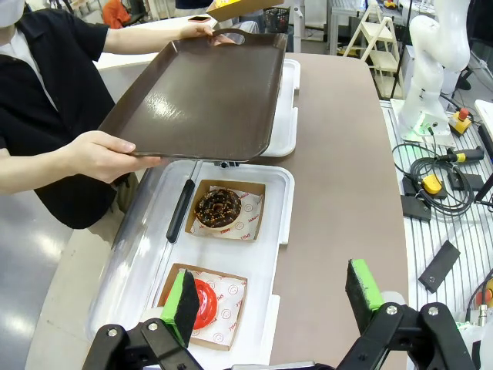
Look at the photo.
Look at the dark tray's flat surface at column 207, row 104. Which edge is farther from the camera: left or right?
The left edge
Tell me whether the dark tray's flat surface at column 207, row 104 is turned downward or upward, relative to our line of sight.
Up
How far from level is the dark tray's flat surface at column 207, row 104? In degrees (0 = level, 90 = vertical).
5 degrees
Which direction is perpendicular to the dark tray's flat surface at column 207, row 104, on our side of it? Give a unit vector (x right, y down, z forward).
(-0.14, -0.58, -0.80)
